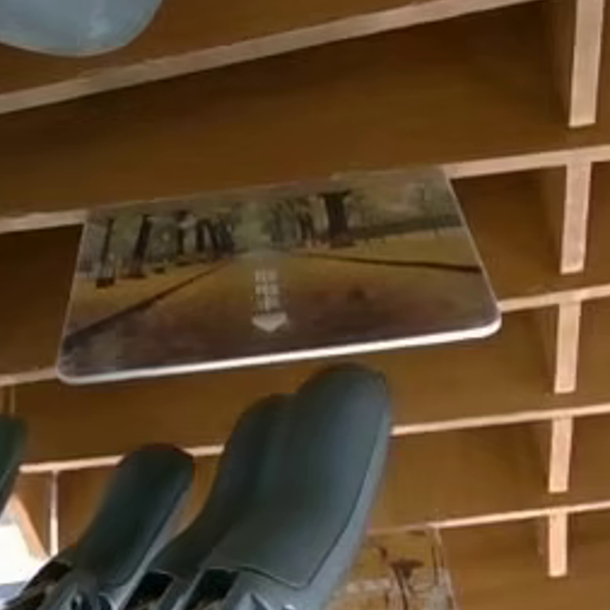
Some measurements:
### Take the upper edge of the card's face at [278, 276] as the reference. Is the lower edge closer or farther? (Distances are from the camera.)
Closer

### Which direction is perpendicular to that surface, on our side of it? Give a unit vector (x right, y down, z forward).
(-0.08, -0.82, -0.56)

